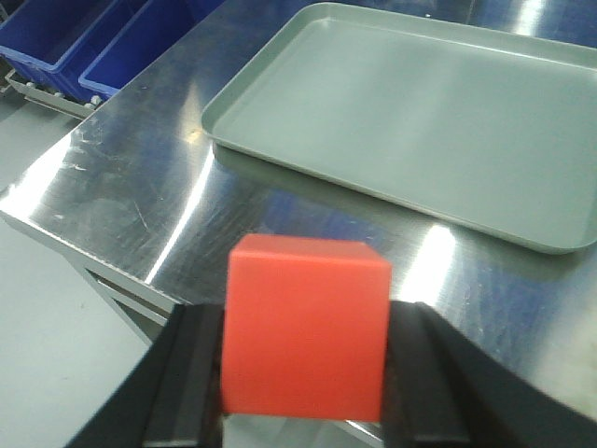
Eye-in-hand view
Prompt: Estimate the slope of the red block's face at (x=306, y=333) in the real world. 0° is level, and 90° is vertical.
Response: 42 degrees

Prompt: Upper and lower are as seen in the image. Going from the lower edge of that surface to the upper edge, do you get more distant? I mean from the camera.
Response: no

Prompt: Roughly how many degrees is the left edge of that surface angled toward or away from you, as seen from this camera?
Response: 4 degrees toward

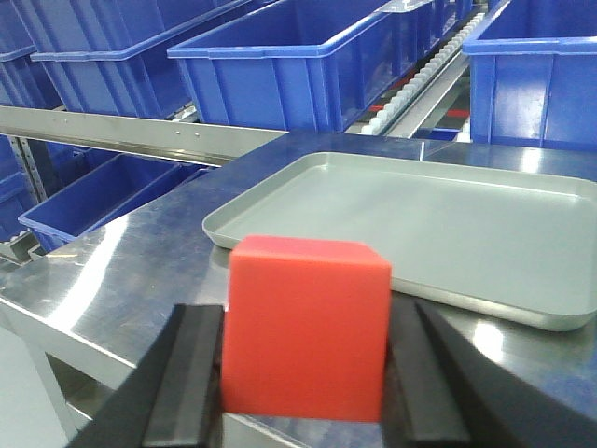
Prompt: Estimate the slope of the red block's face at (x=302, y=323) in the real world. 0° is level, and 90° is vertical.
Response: 76 degrees

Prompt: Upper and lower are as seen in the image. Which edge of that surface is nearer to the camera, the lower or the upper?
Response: upper

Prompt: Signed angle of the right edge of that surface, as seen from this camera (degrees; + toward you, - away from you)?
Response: -3

